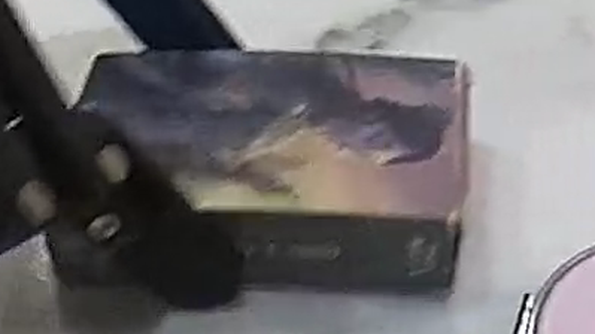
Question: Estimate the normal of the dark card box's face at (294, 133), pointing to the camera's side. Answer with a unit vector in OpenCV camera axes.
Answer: [-0.02, -0.71, -0.70]

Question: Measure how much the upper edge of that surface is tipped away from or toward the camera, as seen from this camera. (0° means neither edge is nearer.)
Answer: away by 47°

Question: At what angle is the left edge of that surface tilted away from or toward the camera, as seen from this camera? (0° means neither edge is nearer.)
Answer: away by 2°

